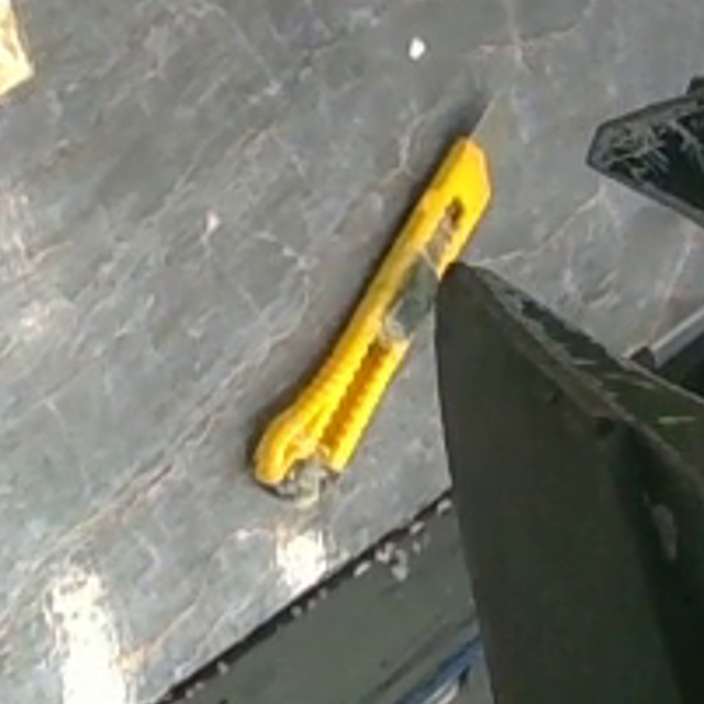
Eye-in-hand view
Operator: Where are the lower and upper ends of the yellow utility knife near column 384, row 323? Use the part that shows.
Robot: column 284, row 499 and column 482, row 148
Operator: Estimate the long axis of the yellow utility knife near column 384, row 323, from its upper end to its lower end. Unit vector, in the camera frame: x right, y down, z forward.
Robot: (-0.47, 0.82, -0.34)
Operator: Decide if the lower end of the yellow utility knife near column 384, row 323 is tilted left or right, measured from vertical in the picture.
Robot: Left
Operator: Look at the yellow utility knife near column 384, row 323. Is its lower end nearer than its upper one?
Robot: Yep
